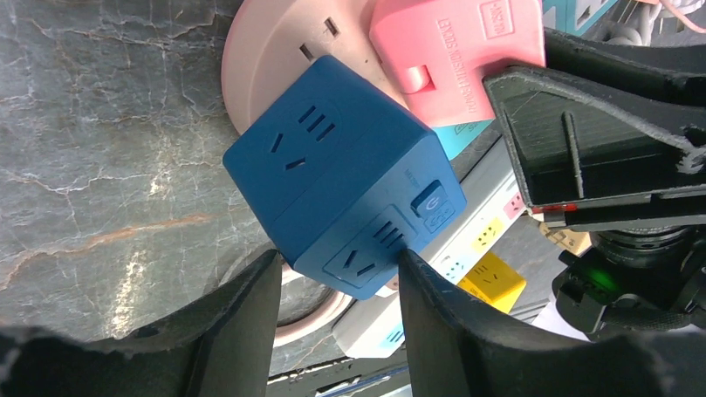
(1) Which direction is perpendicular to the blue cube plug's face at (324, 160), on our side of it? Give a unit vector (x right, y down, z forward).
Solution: x=-0.36, y=-0.27, z=-0.89
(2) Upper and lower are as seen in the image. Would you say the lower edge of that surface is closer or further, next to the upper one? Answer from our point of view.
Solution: Closer.
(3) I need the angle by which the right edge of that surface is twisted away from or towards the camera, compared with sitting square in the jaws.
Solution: 23° towards.
